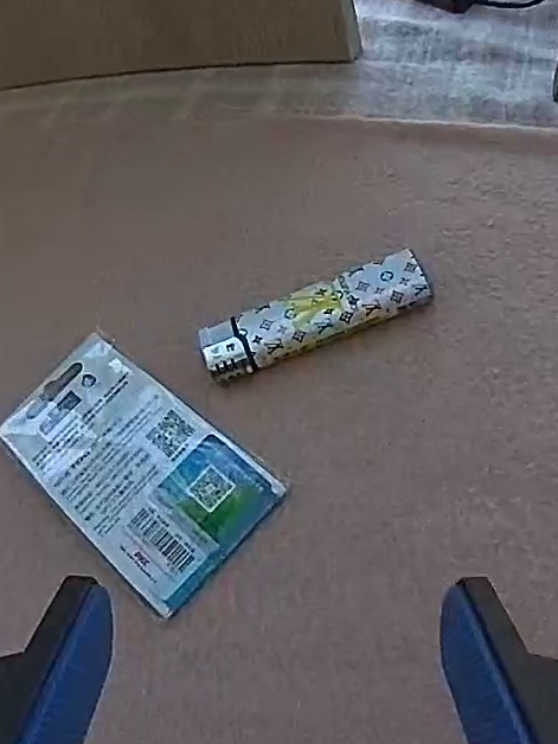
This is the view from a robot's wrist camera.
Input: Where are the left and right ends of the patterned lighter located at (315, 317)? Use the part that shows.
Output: (203, 363) and (427, 271)
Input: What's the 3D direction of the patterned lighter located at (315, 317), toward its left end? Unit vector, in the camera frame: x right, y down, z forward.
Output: x=-0.92, y=0.38, z=0.07
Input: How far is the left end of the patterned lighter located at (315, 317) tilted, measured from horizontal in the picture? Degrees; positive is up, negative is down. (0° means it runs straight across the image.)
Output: -22
